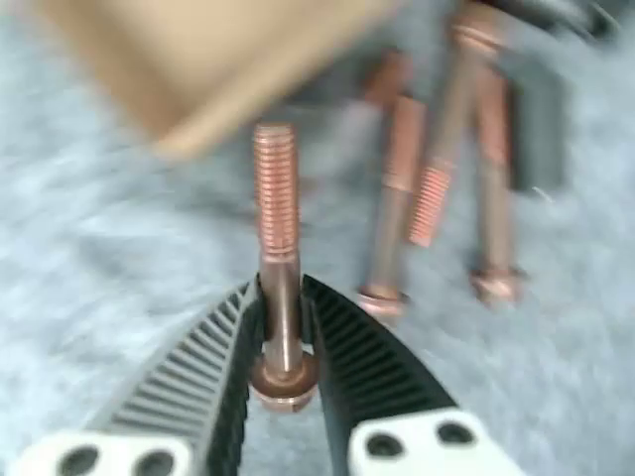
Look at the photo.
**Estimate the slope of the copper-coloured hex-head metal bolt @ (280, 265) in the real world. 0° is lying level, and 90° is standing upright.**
1 degree

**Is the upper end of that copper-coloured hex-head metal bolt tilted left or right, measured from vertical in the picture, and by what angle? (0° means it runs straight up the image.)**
Left by 3 degrees

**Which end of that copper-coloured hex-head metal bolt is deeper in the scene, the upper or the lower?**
The lower end

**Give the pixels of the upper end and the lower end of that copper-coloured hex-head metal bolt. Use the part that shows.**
(273, 124) and (287, 411)

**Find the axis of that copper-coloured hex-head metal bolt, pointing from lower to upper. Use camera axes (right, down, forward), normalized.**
x=-0.03, y=-0.98, z=-0.20

